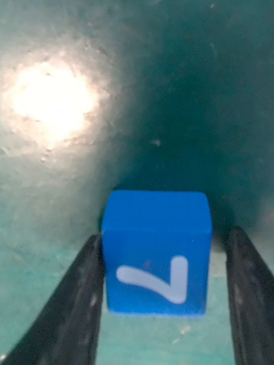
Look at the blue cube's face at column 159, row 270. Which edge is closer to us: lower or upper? the upper edge
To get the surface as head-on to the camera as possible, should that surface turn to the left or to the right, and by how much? 0°
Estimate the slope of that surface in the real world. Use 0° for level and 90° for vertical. 5°
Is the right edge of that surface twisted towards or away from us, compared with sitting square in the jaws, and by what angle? towards us by 1°
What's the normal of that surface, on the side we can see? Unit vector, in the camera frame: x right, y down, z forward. x=-0.07, y=0.51, z=-0.85
